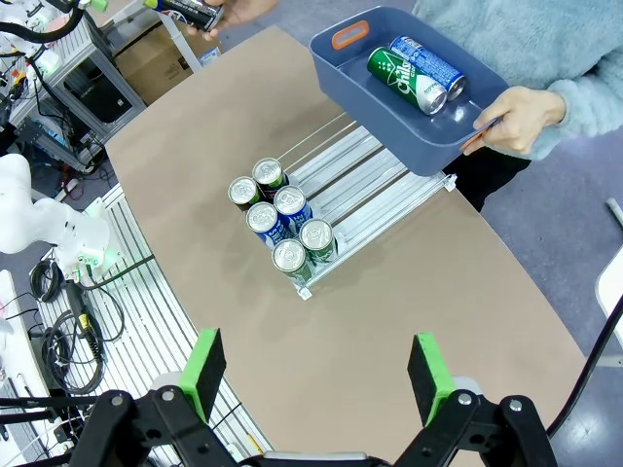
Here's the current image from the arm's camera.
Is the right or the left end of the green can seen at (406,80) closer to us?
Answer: right
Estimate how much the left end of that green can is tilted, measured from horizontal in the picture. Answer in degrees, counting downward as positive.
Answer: -34
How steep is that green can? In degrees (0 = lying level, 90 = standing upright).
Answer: 3 degrees
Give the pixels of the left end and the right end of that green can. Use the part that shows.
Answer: (369,56) and (443,106)
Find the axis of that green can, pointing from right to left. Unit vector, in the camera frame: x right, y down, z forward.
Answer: (-0.65, -0.68, 0.35)
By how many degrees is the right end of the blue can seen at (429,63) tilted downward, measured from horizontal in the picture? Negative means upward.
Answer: 34
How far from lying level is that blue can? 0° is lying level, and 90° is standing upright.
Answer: 1 degree
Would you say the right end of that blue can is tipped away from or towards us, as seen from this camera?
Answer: towards
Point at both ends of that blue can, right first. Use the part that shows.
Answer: (464,88) and (393,40)
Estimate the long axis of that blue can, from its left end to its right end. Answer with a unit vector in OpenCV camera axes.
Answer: (0.64, 0.70, -0.32)
